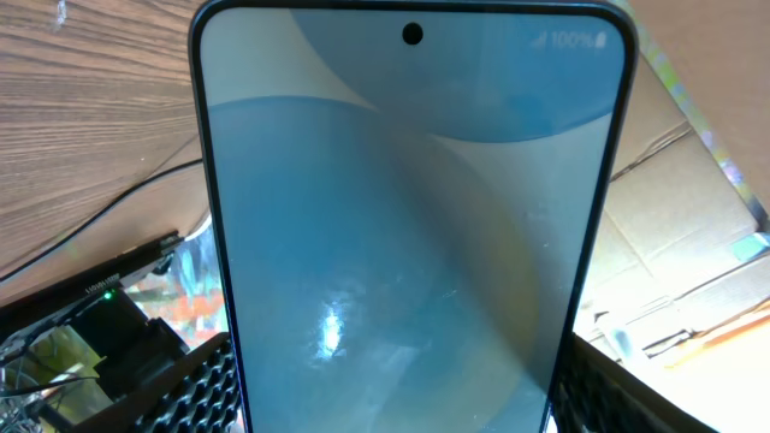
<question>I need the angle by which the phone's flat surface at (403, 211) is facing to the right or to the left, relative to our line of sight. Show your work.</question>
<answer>Normal (right, down, forward): (-0.05, 0.34, -0.94)
Result: 0 deg.</answer>
